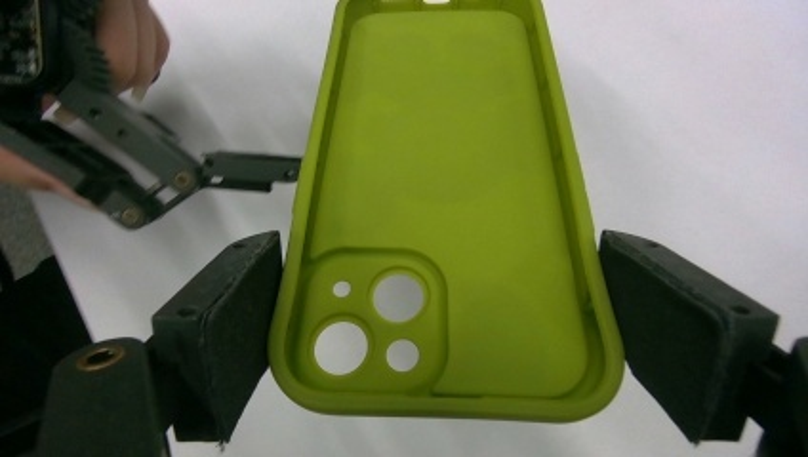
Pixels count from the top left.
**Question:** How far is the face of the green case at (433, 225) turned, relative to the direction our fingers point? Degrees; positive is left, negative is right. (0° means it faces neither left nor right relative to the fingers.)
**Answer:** 2

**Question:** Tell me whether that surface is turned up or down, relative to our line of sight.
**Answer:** Up.

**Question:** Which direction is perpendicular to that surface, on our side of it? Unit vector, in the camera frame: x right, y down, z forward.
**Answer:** (-0.01, -0.46, -0.89)

